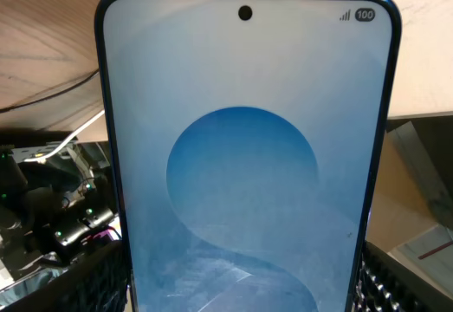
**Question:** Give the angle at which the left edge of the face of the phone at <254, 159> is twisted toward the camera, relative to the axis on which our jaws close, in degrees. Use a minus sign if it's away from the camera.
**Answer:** -1

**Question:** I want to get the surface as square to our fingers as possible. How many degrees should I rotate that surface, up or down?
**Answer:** Turn it 8° down

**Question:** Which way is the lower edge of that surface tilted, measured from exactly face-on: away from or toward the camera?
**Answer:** Away

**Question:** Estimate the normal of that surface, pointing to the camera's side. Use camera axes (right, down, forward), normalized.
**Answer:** x=-0.08, y=0.30, z=-0.95

